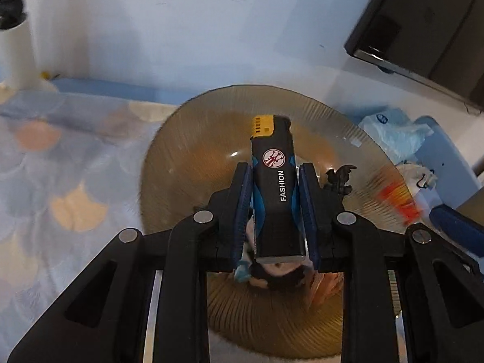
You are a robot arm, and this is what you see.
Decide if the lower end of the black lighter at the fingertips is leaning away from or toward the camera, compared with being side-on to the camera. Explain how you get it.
Ends: lower 281,262; upper 270,114
Axis, upper to lower (right, down, forward): x=0.00, y=0.93, z=-0.37
Result: Toward
